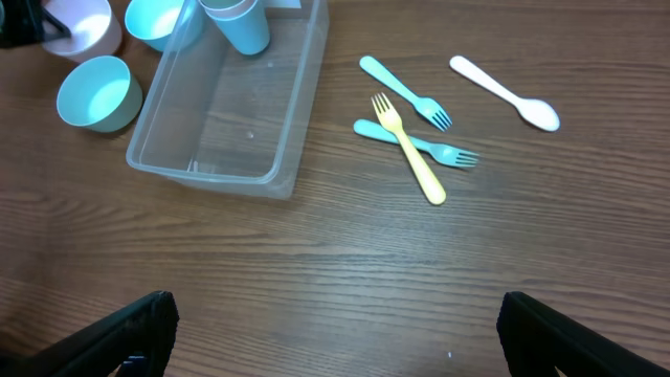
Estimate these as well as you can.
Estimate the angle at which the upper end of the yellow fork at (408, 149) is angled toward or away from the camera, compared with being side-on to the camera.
Away by 20 degrees.

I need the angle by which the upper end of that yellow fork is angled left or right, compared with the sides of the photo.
Left by 31 degrees.

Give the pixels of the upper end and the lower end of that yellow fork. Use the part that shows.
(376, 94) and (441, 203)

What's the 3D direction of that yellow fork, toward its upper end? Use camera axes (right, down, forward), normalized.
[-0.41, -0.85, 0.33]

